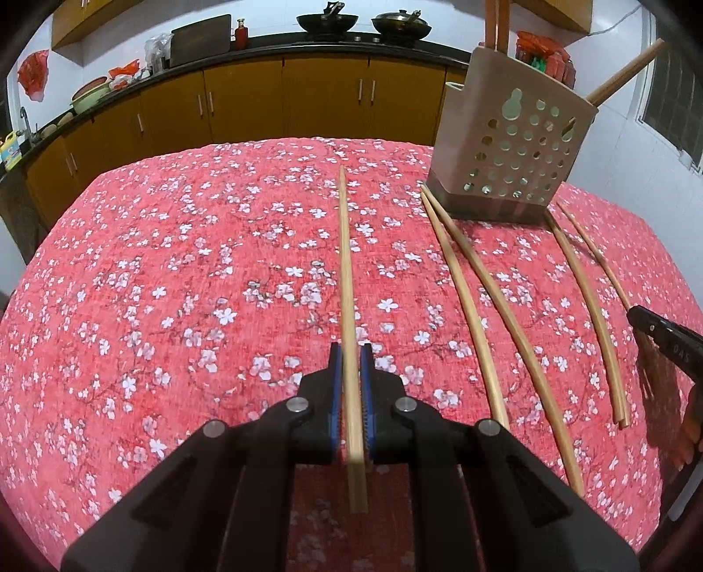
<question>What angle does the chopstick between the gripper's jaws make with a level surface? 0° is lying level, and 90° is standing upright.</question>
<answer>3 degrees</answer>
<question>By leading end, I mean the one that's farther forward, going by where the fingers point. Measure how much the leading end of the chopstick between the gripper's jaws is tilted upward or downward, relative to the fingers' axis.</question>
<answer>Up by 33 degrees</answer>
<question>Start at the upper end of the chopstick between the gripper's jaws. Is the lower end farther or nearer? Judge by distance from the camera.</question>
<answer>Nearer</answer>
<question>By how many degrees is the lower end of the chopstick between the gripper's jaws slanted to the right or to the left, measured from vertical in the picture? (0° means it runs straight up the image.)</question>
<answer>Right by 3 degrees</answer>
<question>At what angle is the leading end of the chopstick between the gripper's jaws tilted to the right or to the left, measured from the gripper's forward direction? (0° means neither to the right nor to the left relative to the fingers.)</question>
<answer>Left by 3 degrees</answer>
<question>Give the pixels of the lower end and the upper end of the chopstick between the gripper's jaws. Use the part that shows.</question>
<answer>x=358, y=513 and x=341, y=166</answer>
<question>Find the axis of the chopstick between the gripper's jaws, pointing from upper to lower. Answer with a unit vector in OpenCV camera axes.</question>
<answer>x=0.05, y=0.75, z=-0.66</answer>
